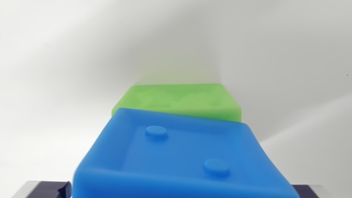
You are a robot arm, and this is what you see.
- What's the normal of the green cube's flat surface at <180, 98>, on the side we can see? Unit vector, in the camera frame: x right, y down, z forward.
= [-0.03, -0.97, -0.25]
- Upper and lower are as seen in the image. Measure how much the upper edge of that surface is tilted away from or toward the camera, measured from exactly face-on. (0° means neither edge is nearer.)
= away by 76°
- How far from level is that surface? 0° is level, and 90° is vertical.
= 89°
